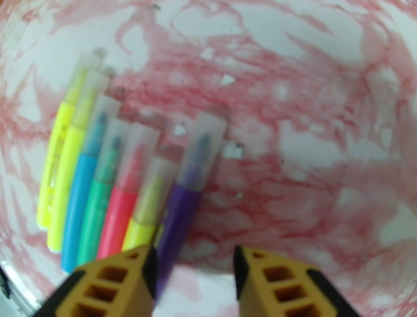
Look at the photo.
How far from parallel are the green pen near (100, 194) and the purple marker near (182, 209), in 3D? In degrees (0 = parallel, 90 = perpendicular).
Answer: 3 degrees
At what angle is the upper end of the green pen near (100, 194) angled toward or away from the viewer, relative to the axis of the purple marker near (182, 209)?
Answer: Toward by 3 degrees
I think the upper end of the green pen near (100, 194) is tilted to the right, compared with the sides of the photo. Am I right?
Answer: Yes
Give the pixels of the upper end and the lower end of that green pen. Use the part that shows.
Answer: (122, 120) and (85, 267)
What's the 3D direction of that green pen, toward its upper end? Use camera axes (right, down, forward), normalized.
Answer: (0.33, -0.94, -0.01)
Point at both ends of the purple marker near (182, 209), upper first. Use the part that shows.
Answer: (213, 114) and (153, 299)
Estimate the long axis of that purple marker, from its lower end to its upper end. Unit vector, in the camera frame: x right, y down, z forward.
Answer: (0.30, -0.95, 0.03)
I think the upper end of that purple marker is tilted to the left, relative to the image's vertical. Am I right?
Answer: No
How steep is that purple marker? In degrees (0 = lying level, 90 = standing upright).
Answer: 5 degrees
